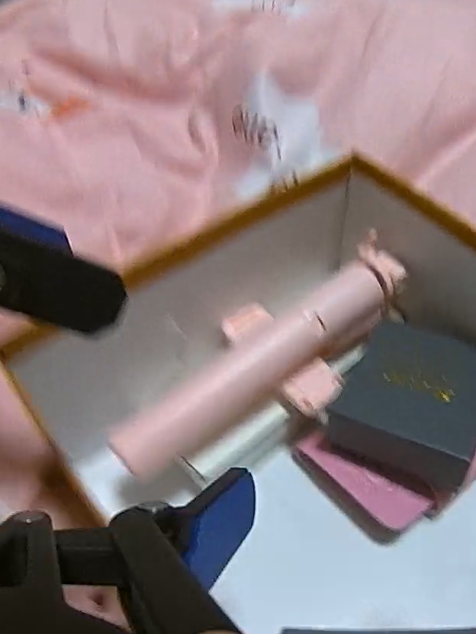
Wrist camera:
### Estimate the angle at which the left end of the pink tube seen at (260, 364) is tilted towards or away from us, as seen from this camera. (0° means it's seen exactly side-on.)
11 degrees towards us

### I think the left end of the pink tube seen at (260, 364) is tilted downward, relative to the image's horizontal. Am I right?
Yes

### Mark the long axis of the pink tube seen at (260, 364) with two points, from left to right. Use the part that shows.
(124, 467) and (399, 264)

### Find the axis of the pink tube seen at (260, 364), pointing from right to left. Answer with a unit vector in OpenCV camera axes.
x=-0.81, y=0.56, z=-0.18

